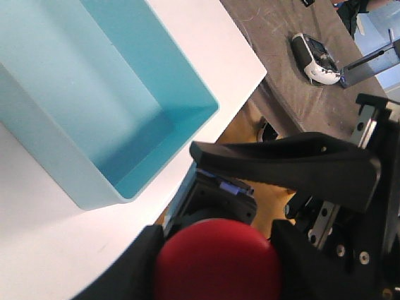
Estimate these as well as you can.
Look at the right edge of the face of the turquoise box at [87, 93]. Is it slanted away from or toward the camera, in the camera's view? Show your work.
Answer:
Normal (right, down, forward): (0.65, -0.30, -0.69)
Result: Away from the camera
